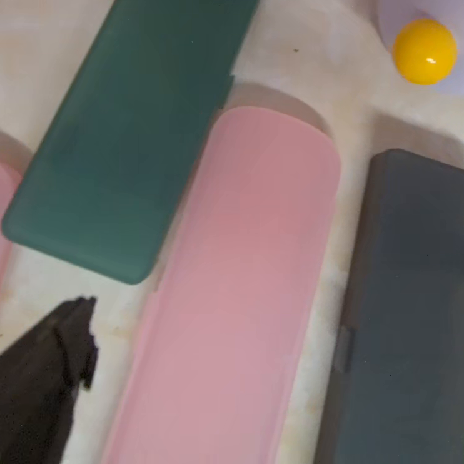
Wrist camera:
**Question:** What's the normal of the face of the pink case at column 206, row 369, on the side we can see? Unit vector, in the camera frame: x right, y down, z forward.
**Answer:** x=0.09, y=0.07, z=-0.99

